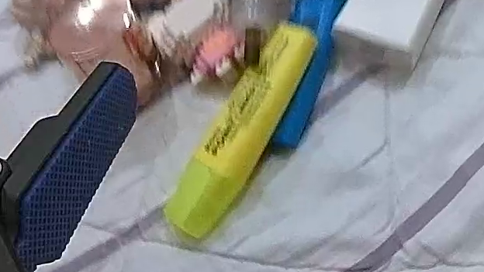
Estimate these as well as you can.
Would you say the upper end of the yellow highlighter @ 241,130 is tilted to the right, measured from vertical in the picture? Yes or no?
Yes.

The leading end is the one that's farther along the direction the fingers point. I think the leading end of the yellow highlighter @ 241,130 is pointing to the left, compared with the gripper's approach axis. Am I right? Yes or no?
No.

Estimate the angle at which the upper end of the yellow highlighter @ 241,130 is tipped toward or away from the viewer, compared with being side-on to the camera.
7 degrees away from the viewer.

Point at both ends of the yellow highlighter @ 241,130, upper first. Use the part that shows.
302,26 and 180,231

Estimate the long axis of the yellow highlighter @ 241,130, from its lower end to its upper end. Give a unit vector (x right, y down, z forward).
x=0.50, y=-0.86, z=0.10

